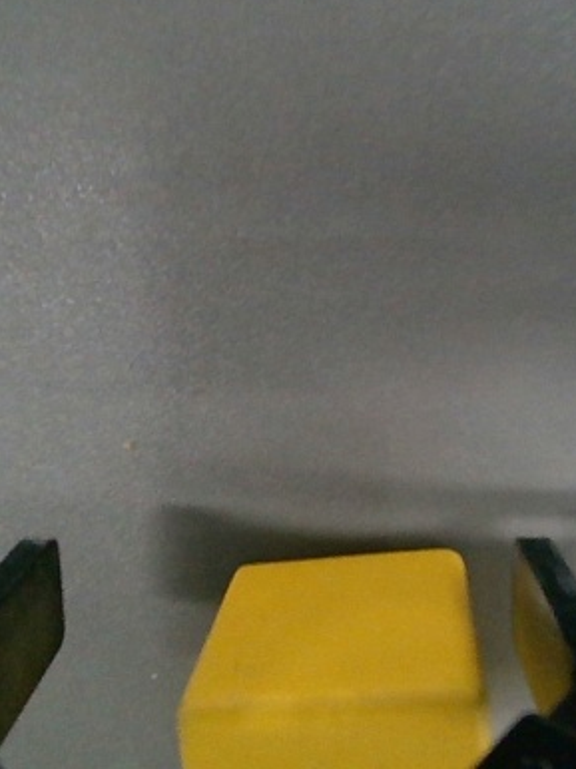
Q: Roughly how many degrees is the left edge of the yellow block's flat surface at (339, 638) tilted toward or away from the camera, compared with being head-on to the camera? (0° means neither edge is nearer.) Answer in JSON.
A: {"direction": "away", "degrees": 10}
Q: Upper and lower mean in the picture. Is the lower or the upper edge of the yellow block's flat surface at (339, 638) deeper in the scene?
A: The upper edge.
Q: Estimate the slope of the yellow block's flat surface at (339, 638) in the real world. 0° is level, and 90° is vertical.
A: 85°.
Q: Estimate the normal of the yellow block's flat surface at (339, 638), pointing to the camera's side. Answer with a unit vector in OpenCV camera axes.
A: x=-0.12, y=-0.95, z=-0.30
